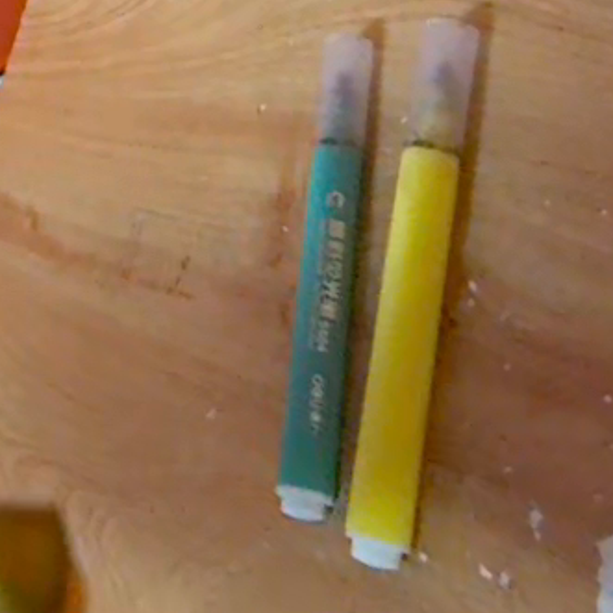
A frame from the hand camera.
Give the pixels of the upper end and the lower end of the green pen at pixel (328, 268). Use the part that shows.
(353, 31) and (301, 520)
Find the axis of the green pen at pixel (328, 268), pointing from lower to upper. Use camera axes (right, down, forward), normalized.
(0.13, -0.95, 0.29)
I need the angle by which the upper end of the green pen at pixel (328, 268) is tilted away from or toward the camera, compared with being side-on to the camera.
19 degrees away from the camera
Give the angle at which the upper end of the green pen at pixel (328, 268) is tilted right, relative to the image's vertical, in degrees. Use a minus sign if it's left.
6
